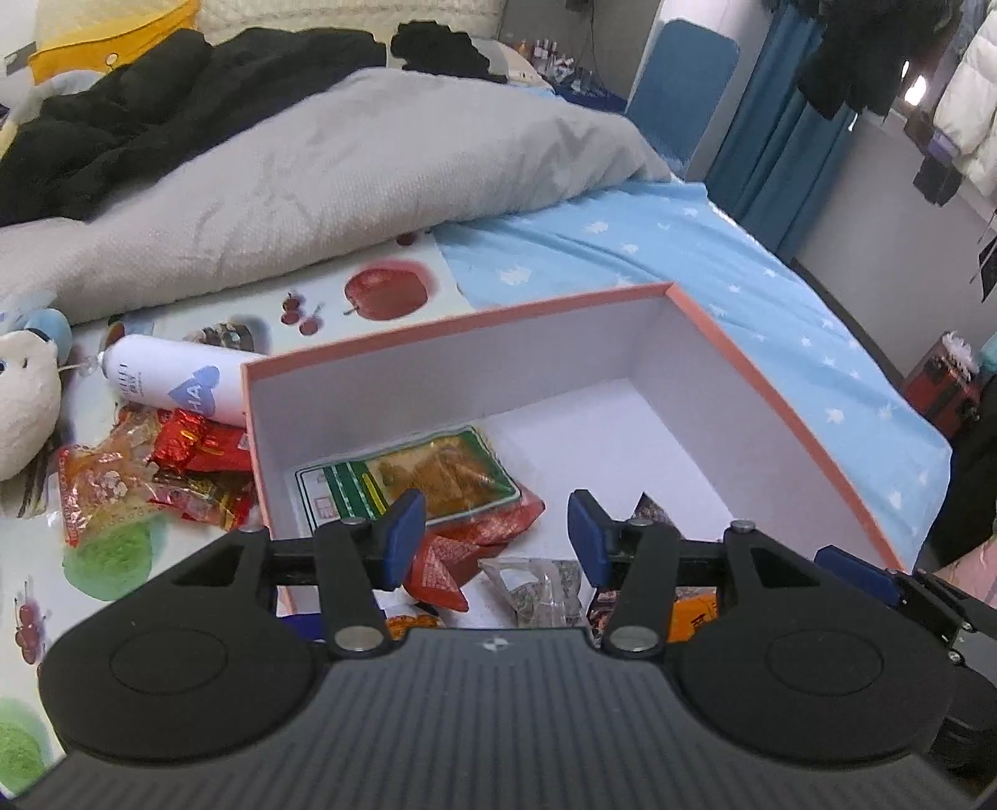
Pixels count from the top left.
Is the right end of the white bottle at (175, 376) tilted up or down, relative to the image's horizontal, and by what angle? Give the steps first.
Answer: Ends: right (253, 389); left (97, 362)
Result: down by 10°
